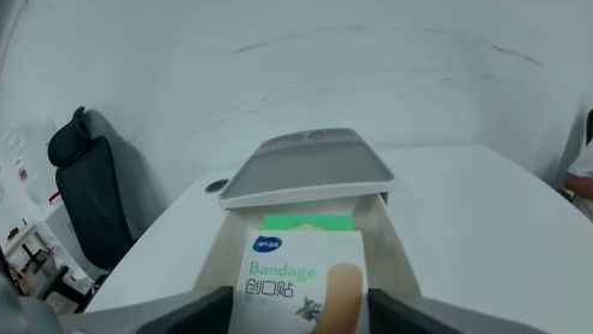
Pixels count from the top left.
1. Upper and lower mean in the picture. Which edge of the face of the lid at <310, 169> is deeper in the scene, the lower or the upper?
Upper.
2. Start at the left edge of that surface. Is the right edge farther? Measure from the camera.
No.
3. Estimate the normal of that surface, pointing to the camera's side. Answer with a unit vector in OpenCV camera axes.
[-0.17, -0.90, -0.39]
